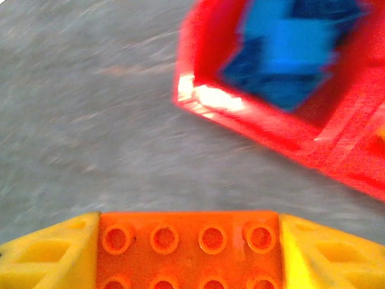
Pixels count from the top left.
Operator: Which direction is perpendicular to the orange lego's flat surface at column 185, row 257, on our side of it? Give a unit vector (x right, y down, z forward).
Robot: (-0.01, -0.19, -0.98)
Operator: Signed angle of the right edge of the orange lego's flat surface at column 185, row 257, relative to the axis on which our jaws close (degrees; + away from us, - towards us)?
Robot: -1
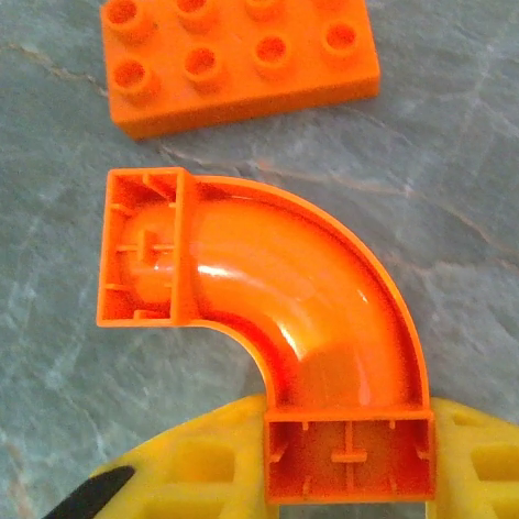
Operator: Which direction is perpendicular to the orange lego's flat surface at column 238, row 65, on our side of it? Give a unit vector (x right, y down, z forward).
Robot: (-0.22, -0.13, -0.97)
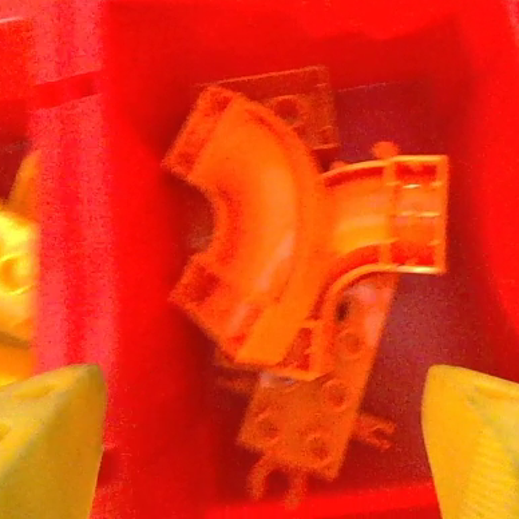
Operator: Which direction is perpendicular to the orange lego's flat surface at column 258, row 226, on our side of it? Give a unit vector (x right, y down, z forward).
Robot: (-0.28, -0.19, -0.94)
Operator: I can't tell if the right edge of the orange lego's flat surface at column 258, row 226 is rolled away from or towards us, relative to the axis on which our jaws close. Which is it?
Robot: towards
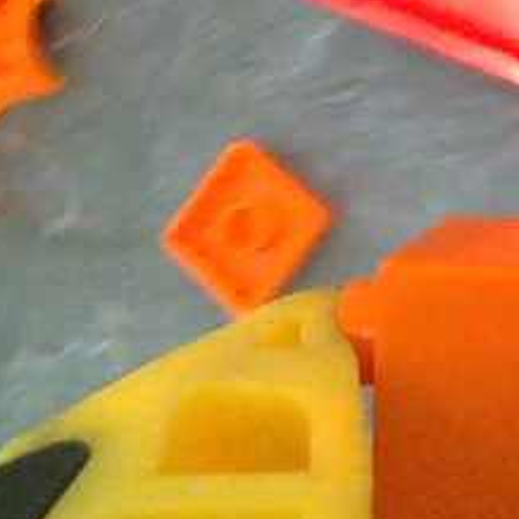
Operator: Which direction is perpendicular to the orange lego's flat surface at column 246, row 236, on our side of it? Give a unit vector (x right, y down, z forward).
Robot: (-0.45, 0.06, -0.89)
